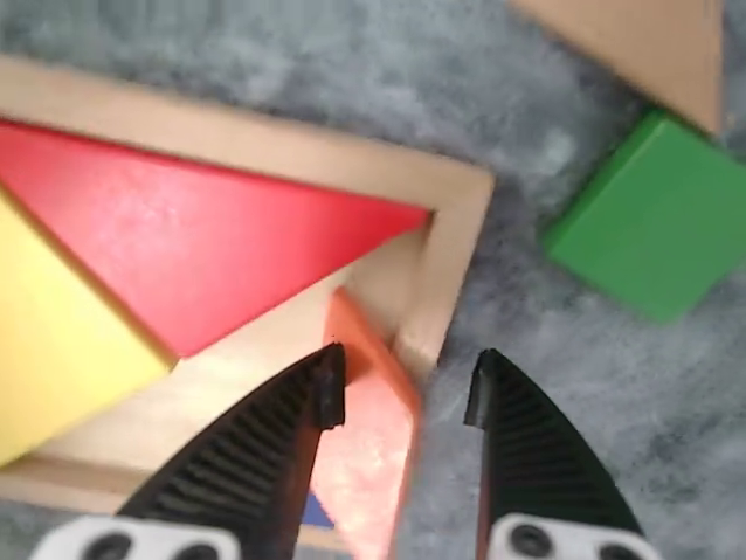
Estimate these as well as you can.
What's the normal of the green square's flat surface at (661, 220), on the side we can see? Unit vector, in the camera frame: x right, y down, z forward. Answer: [-0.04, 0.50, -0.87]
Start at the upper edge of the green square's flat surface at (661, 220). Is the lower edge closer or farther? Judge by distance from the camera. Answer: Farther
